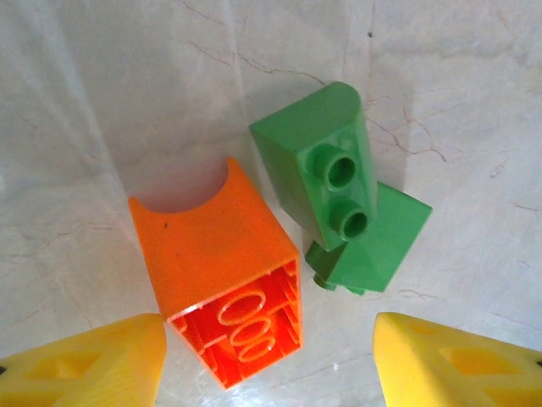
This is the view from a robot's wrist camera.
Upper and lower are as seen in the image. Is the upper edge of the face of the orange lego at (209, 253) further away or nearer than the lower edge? Further away
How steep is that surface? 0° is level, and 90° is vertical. 75°
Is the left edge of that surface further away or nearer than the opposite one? Further away
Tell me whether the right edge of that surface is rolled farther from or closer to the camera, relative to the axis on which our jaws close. Closer to the camera
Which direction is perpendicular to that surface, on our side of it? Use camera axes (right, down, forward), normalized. x=-0.19, y=-0.66, z=-0.73
